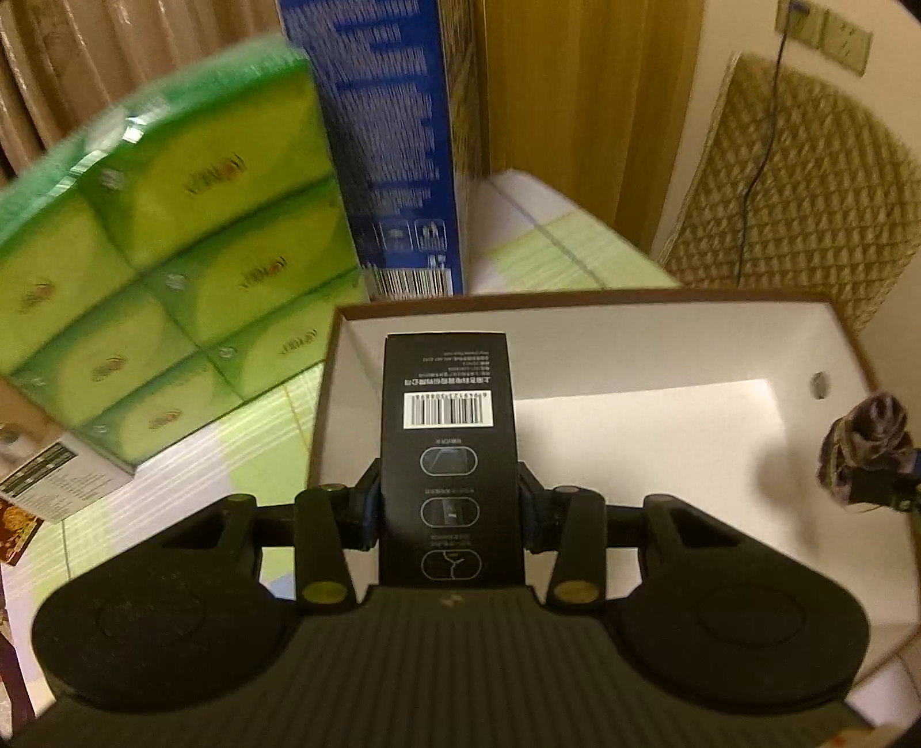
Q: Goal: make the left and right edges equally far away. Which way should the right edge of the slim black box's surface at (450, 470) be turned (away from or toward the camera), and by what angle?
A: turn it toward the camera by 2°
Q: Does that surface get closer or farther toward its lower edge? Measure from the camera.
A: closer
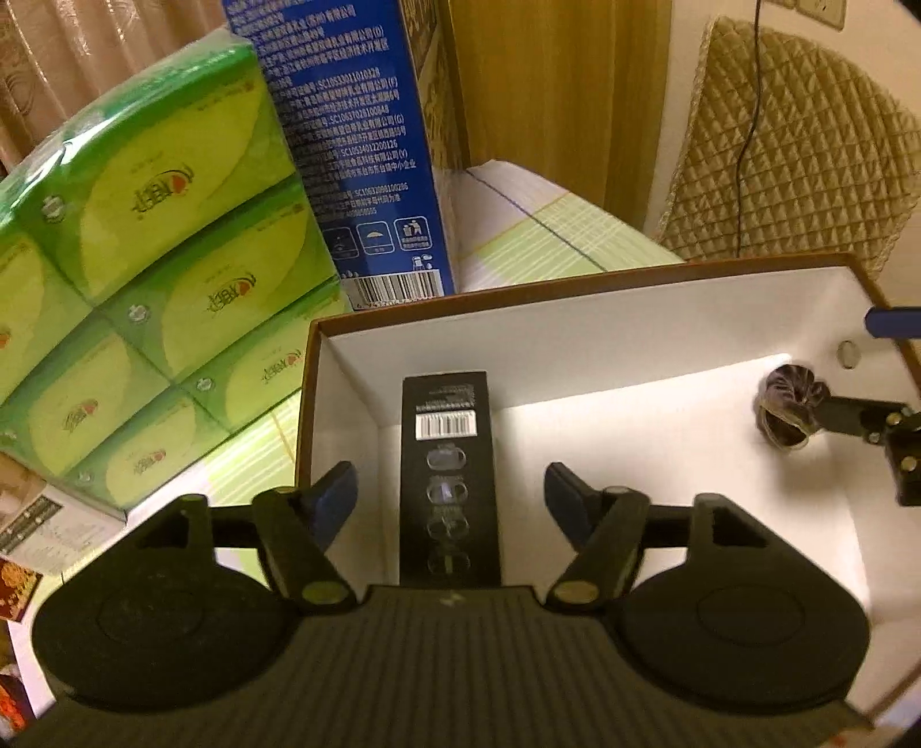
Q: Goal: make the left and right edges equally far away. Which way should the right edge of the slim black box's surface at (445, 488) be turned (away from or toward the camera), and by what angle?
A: turn it away from the camera by 7°
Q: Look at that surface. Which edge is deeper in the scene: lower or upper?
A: upper
